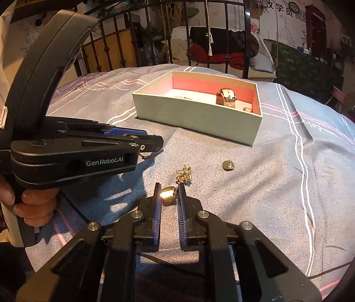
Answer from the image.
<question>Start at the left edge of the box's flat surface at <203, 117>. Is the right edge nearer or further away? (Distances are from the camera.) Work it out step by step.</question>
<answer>Normal (right, down, forward): x=-0.42, y=0.64, z=-0.64
Result: Nearer</answer>
